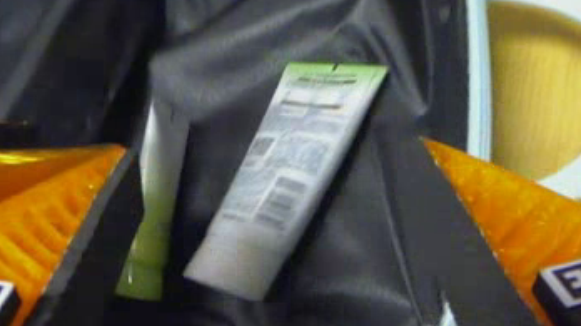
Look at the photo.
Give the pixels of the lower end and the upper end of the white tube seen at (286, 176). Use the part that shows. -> (222, 294) and (343, 52)
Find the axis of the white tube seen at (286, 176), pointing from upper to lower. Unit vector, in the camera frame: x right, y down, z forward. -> (-0.37, 0.90, -0.23)
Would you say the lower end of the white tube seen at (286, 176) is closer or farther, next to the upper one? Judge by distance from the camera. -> closer
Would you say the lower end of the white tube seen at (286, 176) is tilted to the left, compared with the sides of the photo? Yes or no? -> yes
